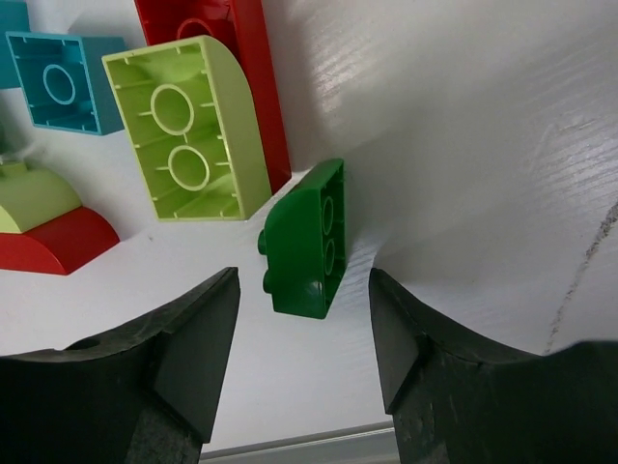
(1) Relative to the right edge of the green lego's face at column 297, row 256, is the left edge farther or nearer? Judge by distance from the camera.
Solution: Farther
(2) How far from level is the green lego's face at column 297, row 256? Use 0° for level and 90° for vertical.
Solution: 1°
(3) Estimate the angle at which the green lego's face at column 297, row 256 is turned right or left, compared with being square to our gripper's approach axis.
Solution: Left by 16°
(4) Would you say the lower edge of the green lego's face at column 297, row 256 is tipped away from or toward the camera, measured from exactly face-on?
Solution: Away
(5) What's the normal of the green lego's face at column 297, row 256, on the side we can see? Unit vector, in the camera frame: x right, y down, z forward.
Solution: [-0.29, 0.44, -0.85]
